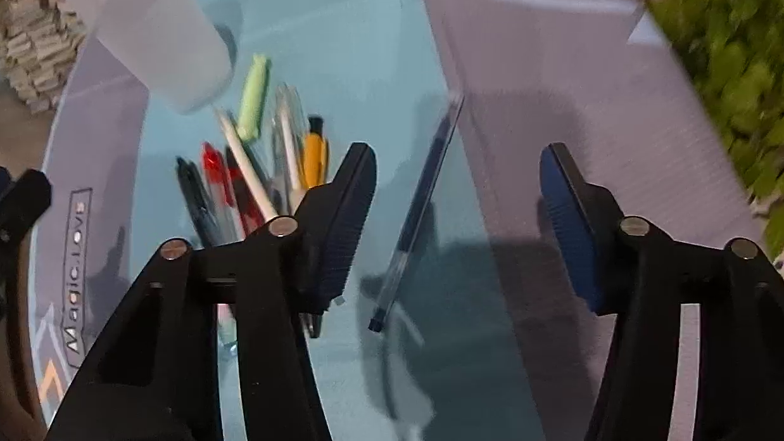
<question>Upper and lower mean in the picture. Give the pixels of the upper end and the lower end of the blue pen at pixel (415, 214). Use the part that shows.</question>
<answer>(457, 94) and (373, 331)</answer>
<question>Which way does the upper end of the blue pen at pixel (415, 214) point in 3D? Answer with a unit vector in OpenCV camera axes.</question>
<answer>[0.35, -0.93, 0.14]</answer>
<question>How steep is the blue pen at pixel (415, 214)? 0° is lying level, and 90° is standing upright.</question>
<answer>0 degrees</answer>
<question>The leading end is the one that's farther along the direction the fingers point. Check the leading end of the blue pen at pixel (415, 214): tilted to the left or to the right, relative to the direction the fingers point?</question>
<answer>right</answer>
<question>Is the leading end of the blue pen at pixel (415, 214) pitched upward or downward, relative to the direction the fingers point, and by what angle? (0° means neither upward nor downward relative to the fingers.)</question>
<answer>up by 38 degrees</answer>
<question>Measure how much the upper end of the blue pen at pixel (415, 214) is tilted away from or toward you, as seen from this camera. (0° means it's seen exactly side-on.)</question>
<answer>away by 12 degrees</answer>
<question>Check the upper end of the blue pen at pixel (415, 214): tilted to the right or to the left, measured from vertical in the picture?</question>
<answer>right</answer>
